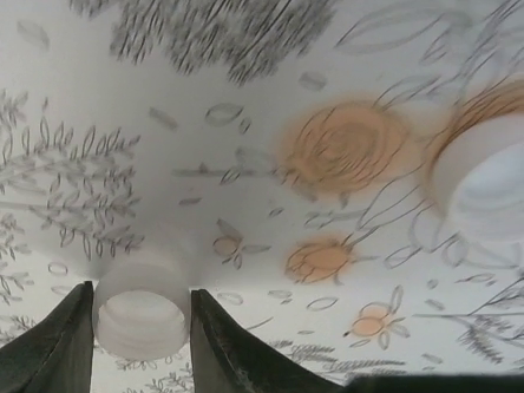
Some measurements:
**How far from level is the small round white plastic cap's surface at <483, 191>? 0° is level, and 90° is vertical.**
7 degrees

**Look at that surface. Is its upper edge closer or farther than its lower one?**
closer

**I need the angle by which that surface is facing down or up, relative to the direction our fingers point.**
4 degrees up

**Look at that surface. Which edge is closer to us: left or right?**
the left edge

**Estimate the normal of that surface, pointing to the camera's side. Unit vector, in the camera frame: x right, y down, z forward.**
[0.19, 0.65, -0.74]

